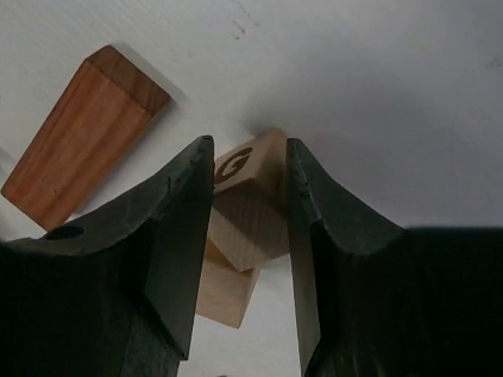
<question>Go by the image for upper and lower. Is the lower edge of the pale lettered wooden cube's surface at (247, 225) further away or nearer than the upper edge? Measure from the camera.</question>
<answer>Further away</answer>
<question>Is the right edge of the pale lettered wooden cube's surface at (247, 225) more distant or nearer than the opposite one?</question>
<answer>Nearer</answer>
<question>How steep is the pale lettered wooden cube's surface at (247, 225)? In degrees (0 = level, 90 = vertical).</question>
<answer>2 degrees</answer>
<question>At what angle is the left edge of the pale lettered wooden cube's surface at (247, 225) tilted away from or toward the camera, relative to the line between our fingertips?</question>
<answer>Away by 16 degrees</answer>
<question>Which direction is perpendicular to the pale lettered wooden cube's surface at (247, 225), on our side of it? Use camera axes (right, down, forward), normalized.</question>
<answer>[-0.31, 0.59, -0.75]</answer>
